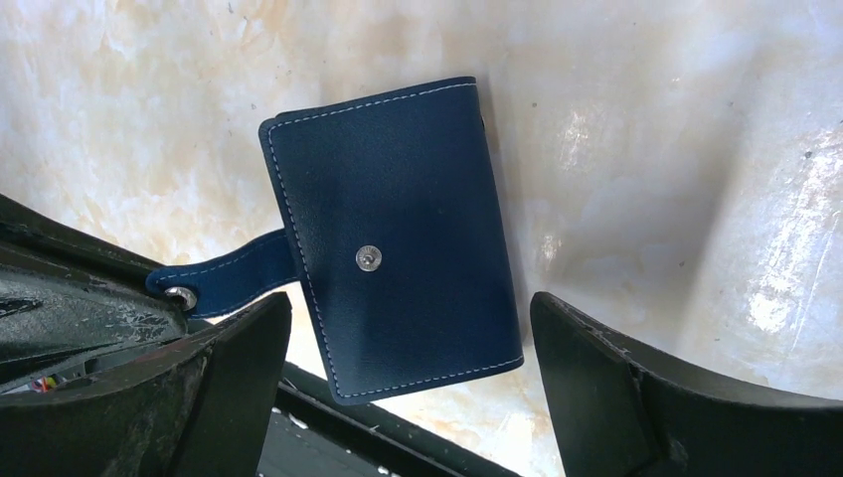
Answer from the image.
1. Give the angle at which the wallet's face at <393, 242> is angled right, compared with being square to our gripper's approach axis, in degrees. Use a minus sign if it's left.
2
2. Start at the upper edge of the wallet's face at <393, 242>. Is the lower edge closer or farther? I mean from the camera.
Farther
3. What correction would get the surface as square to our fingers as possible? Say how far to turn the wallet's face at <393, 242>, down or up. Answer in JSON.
{"turn": "down", "degrees": 41}
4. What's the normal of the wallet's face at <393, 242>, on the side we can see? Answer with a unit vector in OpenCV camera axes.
[0.03, 0.15, -0.99]
